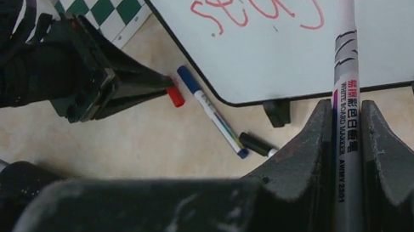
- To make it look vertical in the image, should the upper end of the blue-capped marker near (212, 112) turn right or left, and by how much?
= Turn it right by 36°
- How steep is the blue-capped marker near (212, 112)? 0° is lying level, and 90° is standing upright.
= 1°
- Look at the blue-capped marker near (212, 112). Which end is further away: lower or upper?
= Upper
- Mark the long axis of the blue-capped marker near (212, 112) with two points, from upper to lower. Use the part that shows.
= (179, 66) and (245, 157)
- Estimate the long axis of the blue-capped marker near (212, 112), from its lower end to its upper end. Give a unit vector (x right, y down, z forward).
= [-0.49, -0.72, 0.49]
